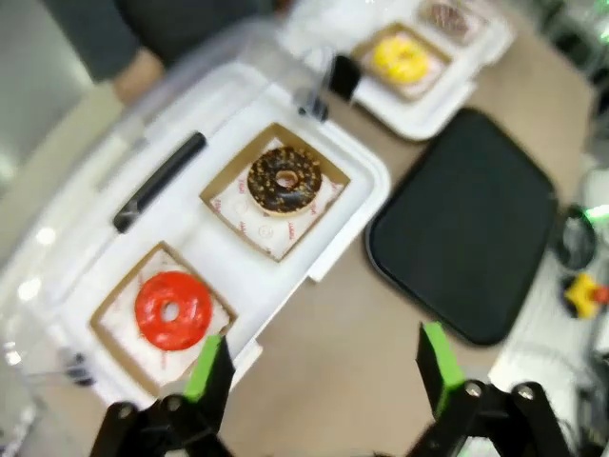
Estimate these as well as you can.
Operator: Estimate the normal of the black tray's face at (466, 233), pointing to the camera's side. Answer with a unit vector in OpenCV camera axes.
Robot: [0.11, -0.26, -0.96]
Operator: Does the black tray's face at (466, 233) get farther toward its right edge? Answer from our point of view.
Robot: Yes
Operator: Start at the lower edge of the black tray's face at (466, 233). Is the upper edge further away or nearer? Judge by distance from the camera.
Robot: Further away
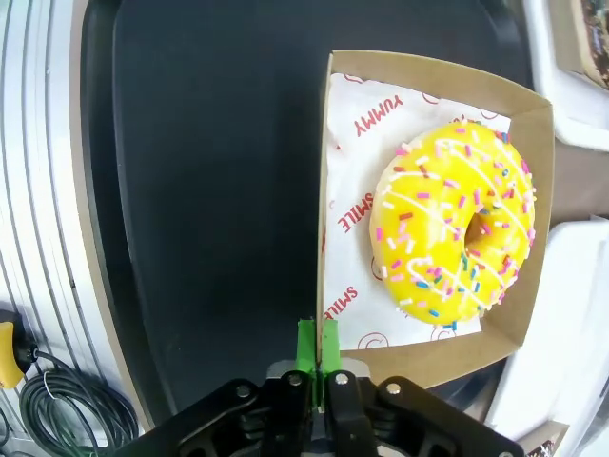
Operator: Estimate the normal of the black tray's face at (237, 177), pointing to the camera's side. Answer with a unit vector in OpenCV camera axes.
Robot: [0.21, 0.22, -0.95]
